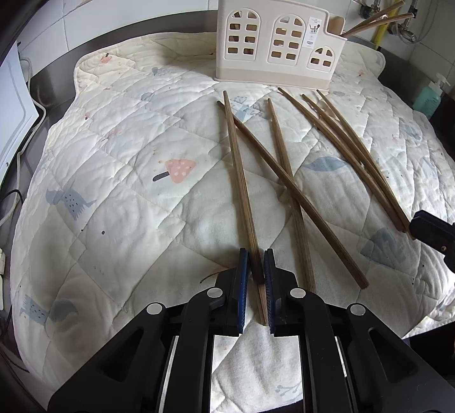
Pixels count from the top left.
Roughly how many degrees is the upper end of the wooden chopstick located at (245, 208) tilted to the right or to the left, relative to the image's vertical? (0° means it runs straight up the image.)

Left by 11°

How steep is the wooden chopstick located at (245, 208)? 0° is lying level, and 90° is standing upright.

2°

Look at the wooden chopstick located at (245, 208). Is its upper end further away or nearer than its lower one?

Further away

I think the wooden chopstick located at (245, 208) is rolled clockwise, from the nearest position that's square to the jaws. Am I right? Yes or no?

No

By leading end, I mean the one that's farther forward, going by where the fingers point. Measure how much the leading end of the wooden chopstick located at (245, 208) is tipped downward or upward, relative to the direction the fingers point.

Up by 47°

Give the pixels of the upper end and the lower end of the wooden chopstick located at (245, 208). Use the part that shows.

(225, 90) and (269, 324)

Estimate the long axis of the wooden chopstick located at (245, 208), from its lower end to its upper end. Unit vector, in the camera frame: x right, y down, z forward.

[-0.12, -0.88, 0.47]

